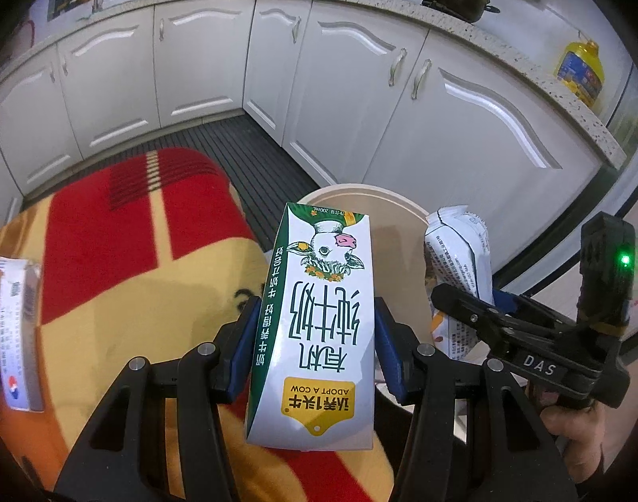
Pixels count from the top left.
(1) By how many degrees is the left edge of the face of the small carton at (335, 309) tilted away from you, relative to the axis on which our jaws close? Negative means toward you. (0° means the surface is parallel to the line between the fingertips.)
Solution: -11
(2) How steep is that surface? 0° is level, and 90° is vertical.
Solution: 4 degrees.
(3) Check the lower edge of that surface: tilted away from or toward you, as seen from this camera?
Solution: Toward me.
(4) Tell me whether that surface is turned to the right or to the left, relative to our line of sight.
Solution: To the right.
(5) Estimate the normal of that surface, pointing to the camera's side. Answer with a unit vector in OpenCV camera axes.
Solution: (0.21, -0.49, -0.85)
